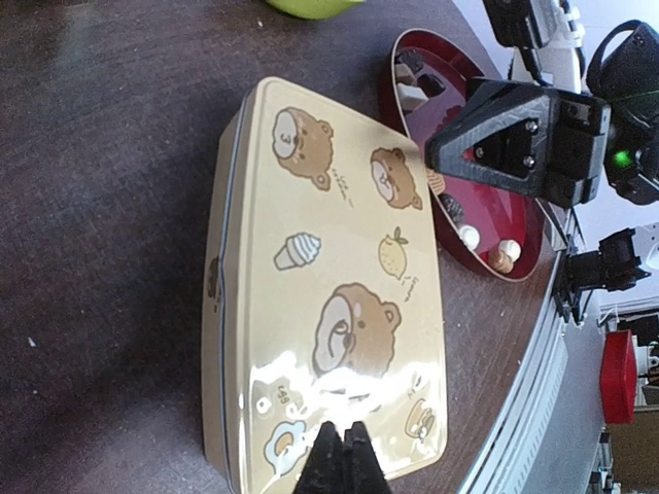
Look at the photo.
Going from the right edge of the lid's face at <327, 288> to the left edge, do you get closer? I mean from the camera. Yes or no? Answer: Yes
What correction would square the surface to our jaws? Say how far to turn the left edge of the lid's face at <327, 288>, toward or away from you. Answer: Turn it away from me by 38 degrees
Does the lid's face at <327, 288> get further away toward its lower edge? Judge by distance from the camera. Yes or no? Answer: No
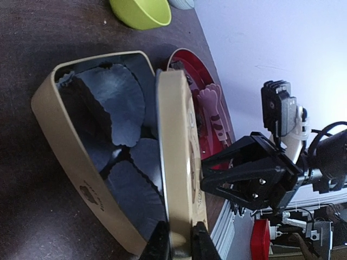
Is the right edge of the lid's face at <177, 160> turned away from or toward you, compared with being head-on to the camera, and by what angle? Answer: Away from me by 5 degrees
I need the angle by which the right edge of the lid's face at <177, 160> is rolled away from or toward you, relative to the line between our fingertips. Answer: Away from me by 6 degrees
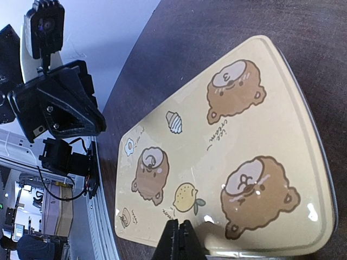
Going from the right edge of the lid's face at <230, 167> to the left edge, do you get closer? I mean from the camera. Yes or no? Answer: No
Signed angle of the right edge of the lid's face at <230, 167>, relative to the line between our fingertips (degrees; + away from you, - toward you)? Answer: -50
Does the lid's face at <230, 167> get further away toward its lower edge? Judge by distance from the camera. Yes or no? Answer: No
